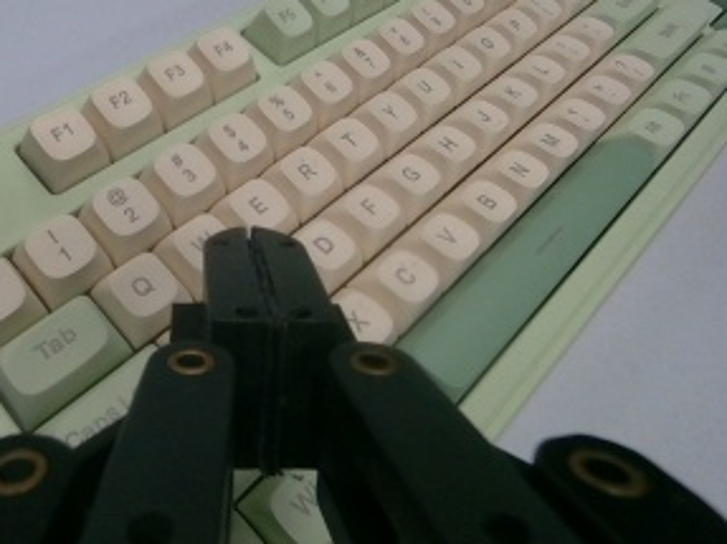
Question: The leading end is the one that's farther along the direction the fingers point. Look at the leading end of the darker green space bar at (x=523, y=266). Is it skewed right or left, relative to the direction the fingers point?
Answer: Right.

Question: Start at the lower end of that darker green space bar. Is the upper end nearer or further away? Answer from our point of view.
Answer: Further away.

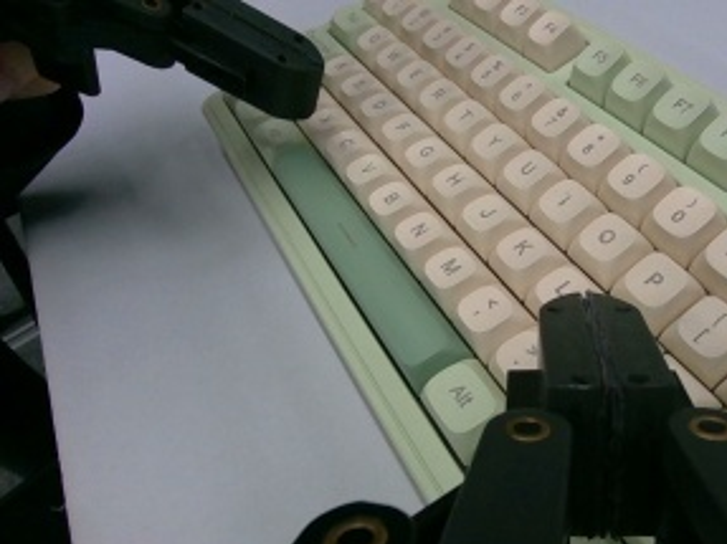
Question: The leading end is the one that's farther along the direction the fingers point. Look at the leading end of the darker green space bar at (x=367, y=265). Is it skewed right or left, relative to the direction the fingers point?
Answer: Left.

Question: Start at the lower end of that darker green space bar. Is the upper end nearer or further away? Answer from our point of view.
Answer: Further away.

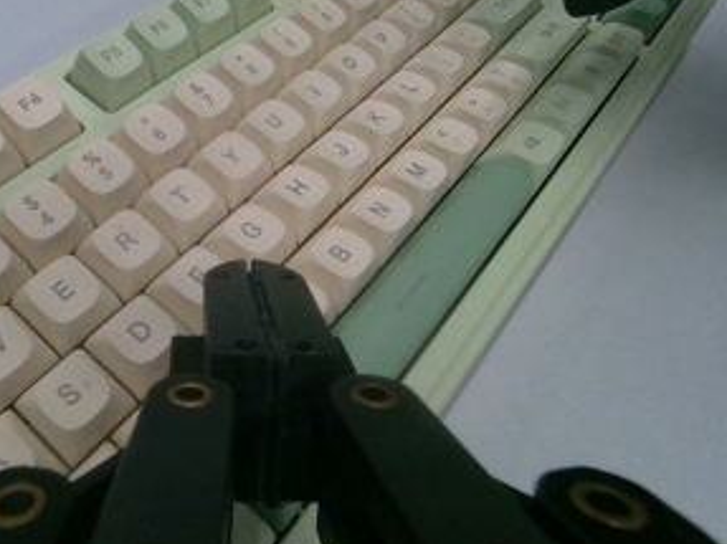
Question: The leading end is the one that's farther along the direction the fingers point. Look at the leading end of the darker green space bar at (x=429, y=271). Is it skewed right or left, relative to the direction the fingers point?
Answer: Right.

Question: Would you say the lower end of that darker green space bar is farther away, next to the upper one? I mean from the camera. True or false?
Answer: False.

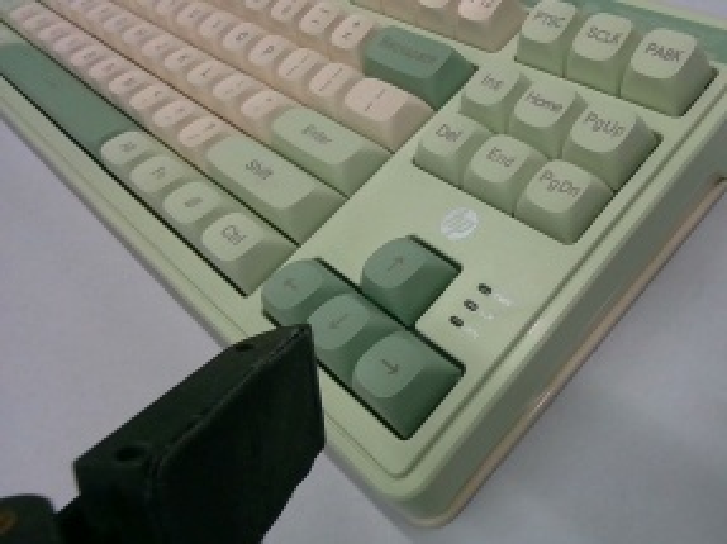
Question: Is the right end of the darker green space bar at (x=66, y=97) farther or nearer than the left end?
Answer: Nearer.

